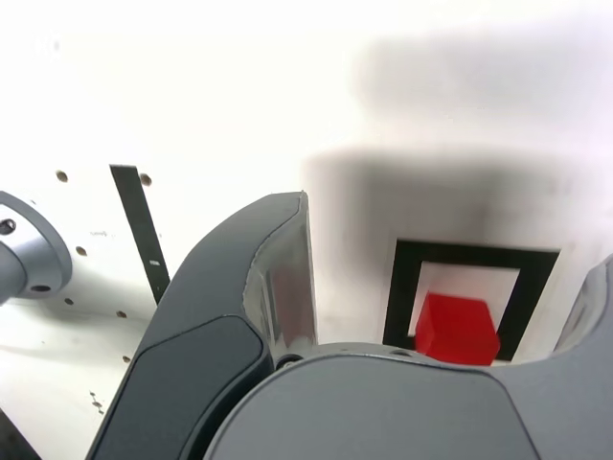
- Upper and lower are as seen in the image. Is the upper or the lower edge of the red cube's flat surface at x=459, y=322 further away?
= The upper edge.
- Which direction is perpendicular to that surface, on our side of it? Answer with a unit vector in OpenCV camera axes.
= [0.04, -0.84, -0.55]
